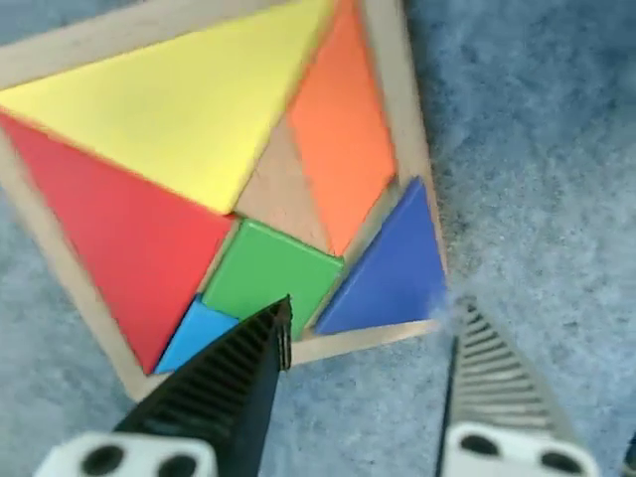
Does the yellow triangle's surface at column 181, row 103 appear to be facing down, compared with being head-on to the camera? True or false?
true
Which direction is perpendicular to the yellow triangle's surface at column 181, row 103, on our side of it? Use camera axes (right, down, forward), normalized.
[0.04, 0.45, -0.89]
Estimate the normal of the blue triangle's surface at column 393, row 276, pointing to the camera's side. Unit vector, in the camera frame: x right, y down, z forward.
[0.09, 0.49, -0.87]
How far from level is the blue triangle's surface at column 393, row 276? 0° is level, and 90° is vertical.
2°
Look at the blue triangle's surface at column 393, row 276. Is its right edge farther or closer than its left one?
farther
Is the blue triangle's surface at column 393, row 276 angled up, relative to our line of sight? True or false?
false
